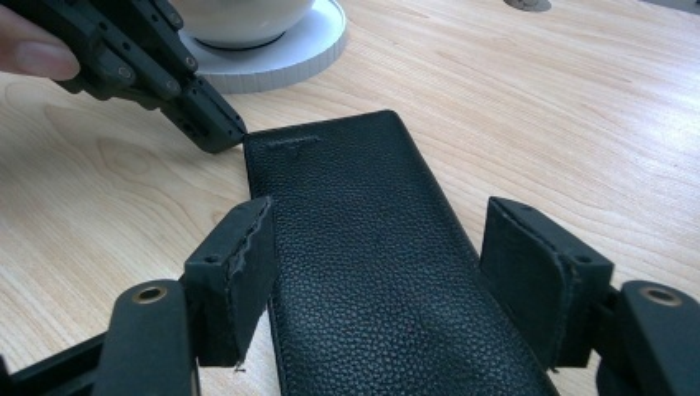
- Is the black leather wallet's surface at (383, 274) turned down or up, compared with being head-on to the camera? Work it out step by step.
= Normal (right, down, forward): x=0.00, y=-0.62, z=-0.78
Result: Up
